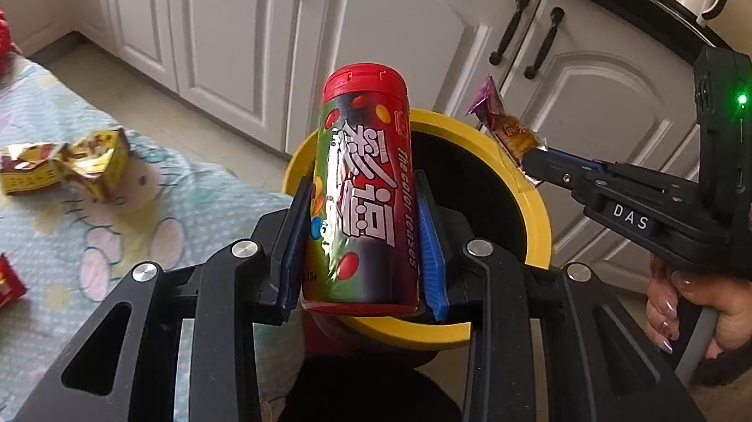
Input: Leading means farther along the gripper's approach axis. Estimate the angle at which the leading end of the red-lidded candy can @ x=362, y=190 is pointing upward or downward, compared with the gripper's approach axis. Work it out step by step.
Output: Ends: upper x=364, y=63; lower x=359, y=315
Axis, lower to upper (right, down, forward): (0.00, -0.95, 0.31)
Fingers: (-0.06, -0.54, 0.84)
Result: upward by 39°
